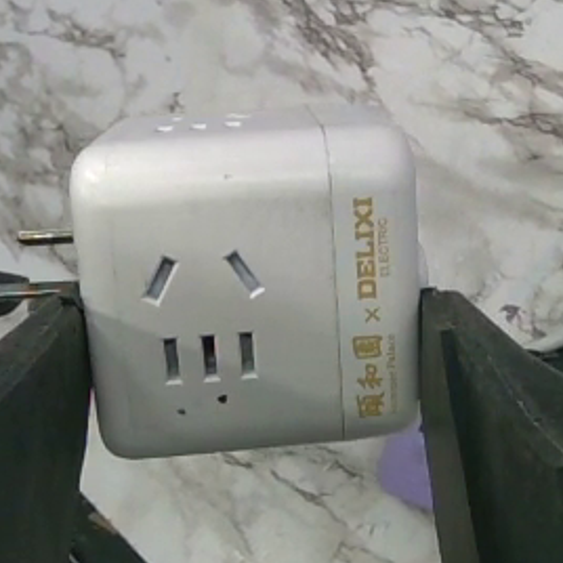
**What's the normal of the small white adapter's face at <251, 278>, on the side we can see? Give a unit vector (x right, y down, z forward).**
x=0.03, y=0.28, z=-0.96

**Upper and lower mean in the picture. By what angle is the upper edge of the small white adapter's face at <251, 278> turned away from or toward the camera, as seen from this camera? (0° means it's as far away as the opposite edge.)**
16 degrees toward

